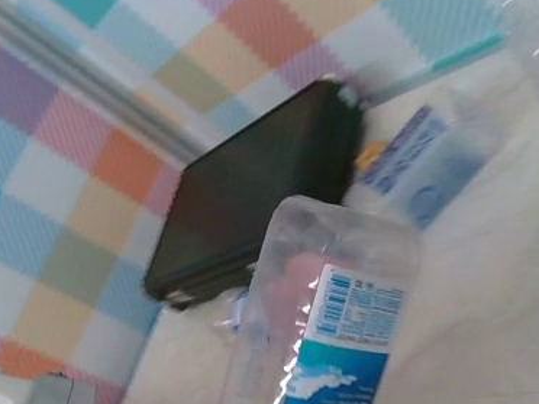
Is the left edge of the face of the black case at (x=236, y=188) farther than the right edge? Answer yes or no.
Yes.
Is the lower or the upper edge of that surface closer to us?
Lower.
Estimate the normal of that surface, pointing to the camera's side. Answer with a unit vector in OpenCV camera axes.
(-0.74, -0.51, -0.43)
